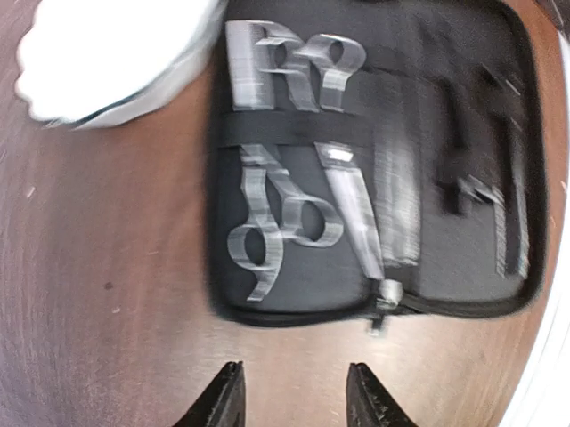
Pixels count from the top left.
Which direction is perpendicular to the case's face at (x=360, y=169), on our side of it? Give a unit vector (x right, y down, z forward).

x=0.00, y=-0.01, z=-1.00

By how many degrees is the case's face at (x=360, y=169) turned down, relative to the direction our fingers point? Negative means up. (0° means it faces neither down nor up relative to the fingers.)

-23

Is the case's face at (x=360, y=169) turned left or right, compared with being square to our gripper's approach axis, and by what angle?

2° right.

